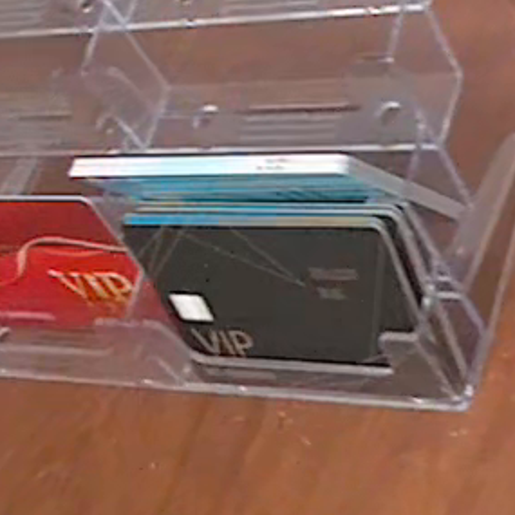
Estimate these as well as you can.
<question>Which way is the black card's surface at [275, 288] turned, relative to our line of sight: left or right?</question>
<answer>left</answer>
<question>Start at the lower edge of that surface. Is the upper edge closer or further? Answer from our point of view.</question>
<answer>closer</answer>
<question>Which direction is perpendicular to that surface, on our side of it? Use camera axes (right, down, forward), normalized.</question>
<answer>(-0.53, 0.64, -0.56)</answer>
